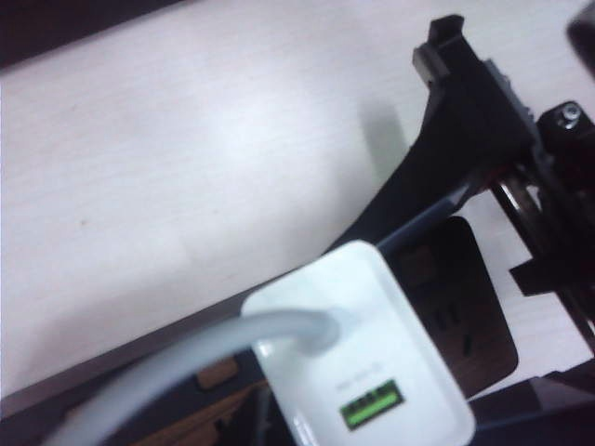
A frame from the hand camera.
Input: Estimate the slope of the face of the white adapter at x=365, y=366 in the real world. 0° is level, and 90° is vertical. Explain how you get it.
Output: Normal (right, down, forward): [-0.01, -0.19, -0.98]
Up: [0.19, 0.02, -0.98]
Result: 16°
